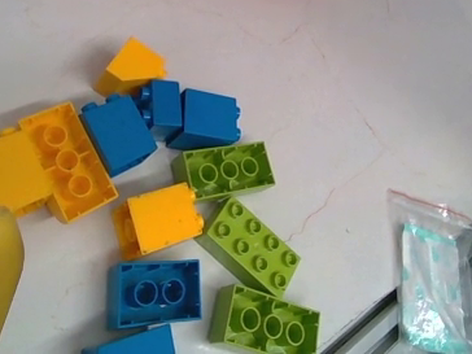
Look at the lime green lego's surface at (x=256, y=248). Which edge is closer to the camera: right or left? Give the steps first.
Normal (right, down, forward): [0.46, -0.27, -0.85]
Result: Left
